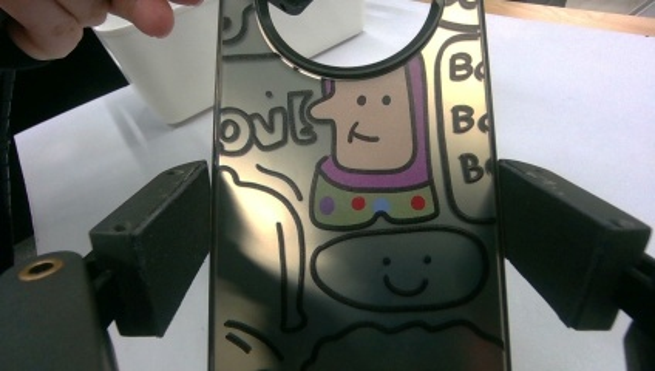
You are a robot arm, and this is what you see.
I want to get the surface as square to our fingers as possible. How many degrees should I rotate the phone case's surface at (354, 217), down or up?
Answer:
turn it down by 21 degrees
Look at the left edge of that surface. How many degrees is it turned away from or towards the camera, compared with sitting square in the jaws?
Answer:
away from the camera by 3 degrees
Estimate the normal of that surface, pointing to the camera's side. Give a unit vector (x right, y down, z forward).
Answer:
(-0.04, -0.06, -1.00)
